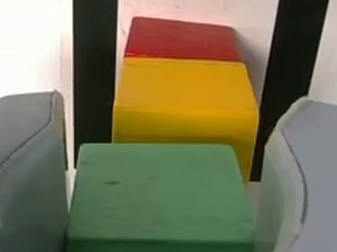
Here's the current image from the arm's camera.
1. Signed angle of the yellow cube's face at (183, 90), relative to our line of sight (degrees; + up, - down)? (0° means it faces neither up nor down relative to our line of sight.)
64
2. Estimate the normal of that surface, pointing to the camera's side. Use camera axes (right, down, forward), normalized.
(0.06, -0.87, -0.49)
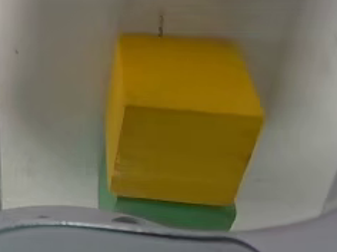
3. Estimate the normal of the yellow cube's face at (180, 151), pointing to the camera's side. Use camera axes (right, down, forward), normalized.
(0.09, 0.65, -0.75)
